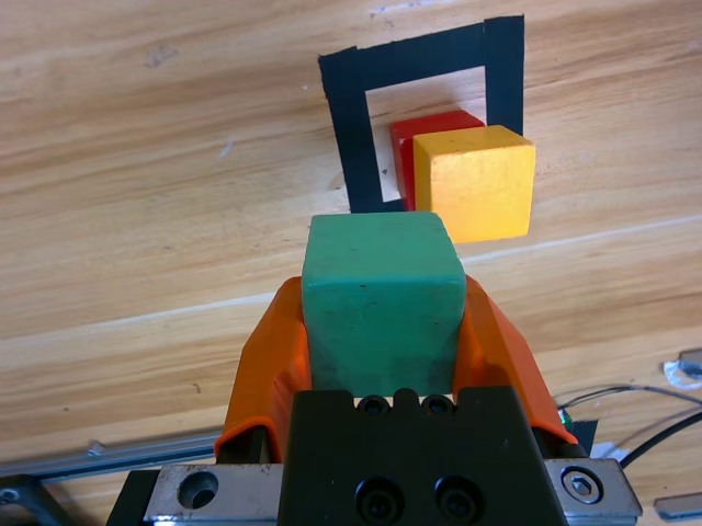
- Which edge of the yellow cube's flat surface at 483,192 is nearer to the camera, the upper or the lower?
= the upper edge
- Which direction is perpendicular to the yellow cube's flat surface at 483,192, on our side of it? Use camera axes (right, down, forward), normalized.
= x=0.03, y=0.48, z=-0.88
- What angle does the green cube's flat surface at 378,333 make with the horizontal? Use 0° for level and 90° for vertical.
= 2°
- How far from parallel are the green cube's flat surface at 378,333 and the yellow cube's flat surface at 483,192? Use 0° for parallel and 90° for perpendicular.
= 1°
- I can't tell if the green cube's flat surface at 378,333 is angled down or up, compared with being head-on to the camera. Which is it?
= down
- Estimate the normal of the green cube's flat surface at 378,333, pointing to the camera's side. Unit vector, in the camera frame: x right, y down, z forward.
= x=0.02, y=0.49, z=-0.87
